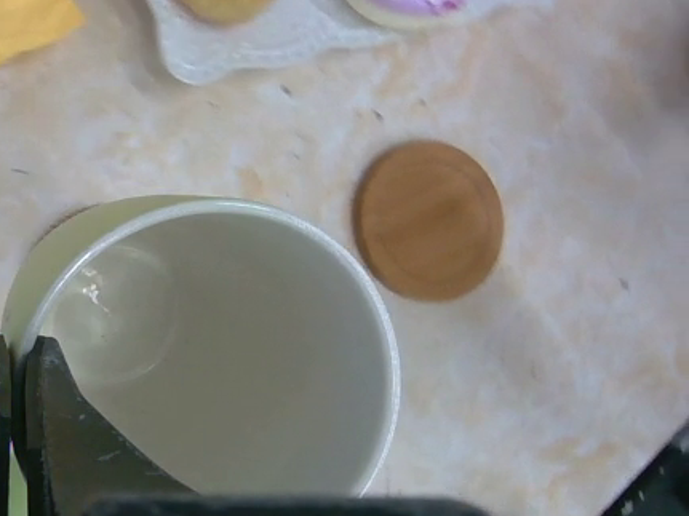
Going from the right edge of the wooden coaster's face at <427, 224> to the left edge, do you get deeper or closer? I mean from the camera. Closer.
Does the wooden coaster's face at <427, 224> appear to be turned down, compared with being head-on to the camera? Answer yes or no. No.
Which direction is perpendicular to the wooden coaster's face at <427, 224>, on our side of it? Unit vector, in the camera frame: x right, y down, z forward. x=0.54, y=-0.08, z=-0.84
